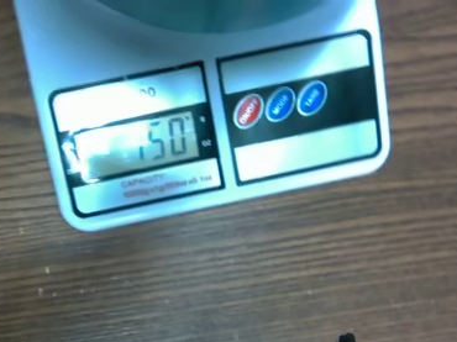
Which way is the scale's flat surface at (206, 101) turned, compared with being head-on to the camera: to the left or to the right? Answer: right
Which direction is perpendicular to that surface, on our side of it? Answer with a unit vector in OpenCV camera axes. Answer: [0.25, 0.02, -0.97]
